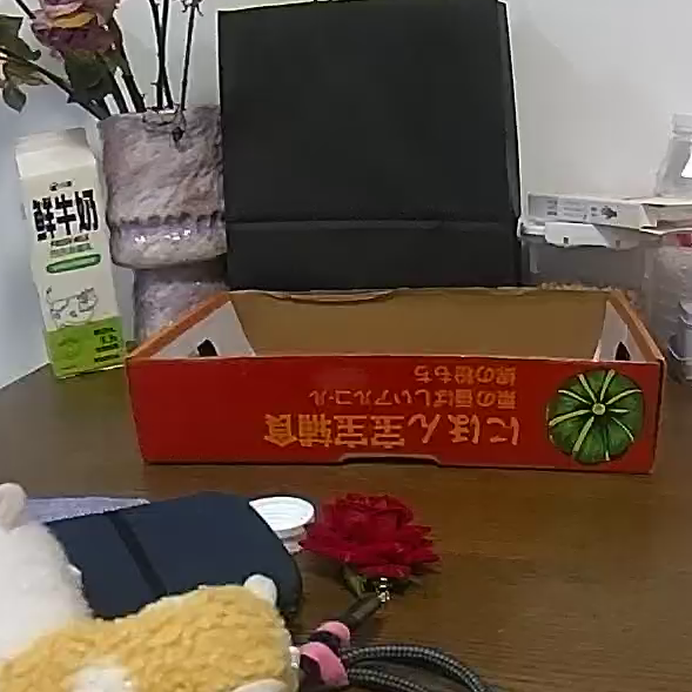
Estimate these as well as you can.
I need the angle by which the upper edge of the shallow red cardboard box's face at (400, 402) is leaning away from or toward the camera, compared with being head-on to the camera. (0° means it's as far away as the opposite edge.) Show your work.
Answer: Normal (right, down, forward): [-0.15, 0.28, -0.95]
Result: Toward by 20°
